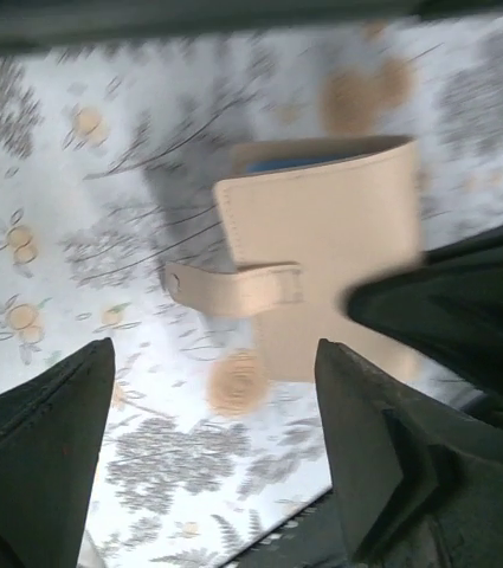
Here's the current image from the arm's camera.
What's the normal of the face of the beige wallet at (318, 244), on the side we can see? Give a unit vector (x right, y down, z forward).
(-0.12, 0.55, -0.83)

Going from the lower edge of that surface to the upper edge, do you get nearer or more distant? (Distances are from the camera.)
Nearer

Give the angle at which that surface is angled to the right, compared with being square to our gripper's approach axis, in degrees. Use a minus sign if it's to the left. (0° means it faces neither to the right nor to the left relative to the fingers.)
-9

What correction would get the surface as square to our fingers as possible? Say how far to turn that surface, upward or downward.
Turn it 16 degrees down

